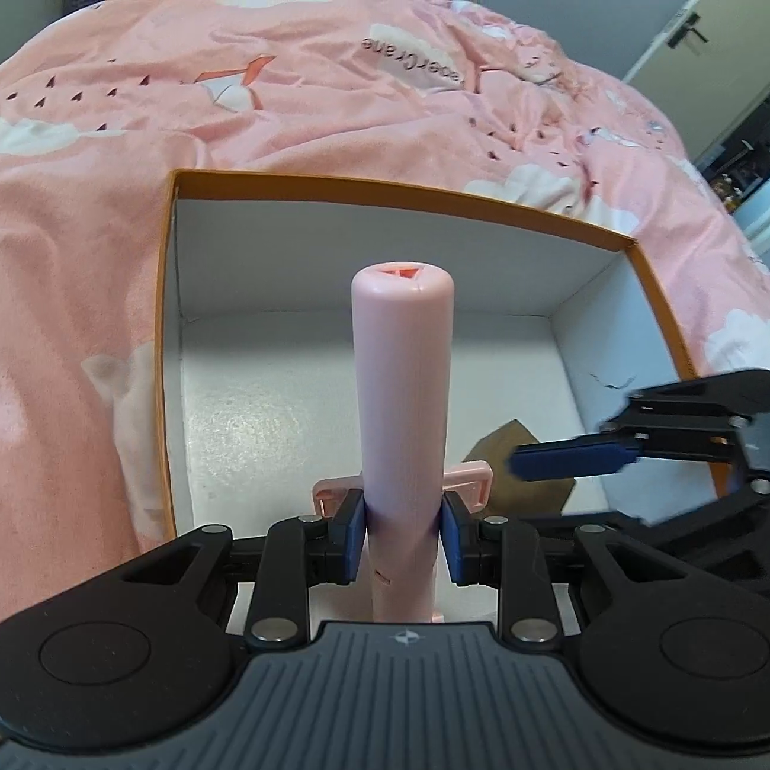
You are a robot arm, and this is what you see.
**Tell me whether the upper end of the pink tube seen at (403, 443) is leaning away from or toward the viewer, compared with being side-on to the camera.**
toward the viewer

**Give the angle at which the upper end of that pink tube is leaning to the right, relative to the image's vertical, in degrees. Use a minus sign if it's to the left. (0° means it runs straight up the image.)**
0

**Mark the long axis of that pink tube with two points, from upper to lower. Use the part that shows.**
(401, 263) and (404, 622)

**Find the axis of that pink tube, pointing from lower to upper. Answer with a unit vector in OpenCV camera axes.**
[-0.02, -0.96, -0.28]

